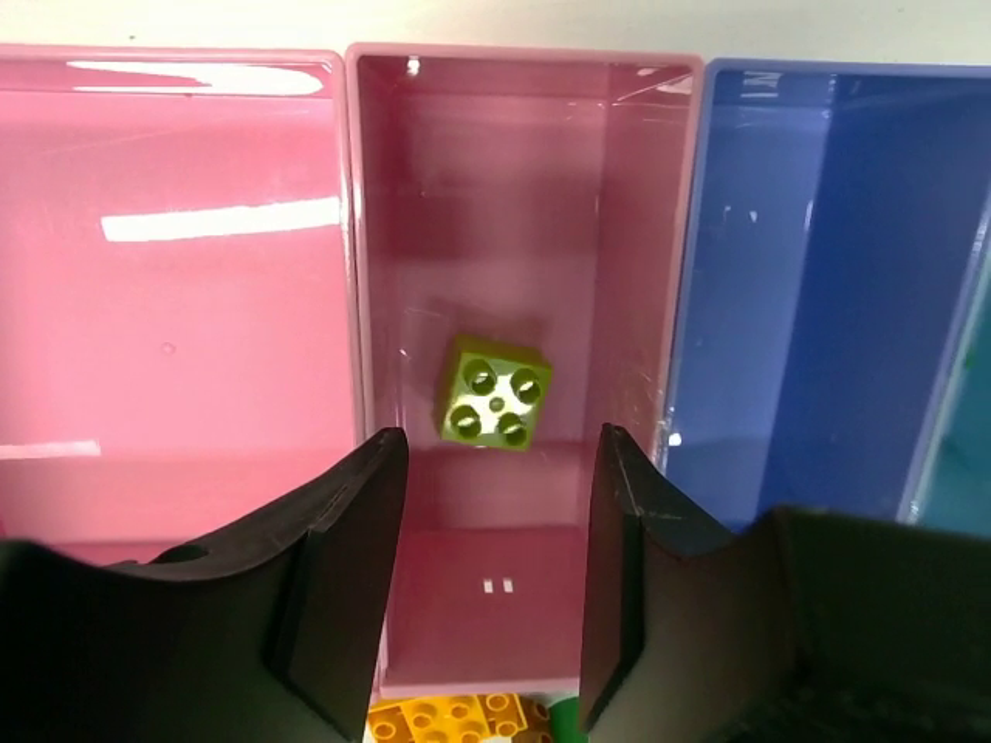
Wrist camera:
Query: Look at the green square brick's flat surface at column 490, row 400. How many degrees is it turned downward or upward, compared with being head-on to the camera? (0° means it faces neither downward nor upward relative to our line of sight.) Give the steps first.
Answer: Normal (right, down, forward): x=0.09, y=0.34, z=-0.94
Result: down by 22°
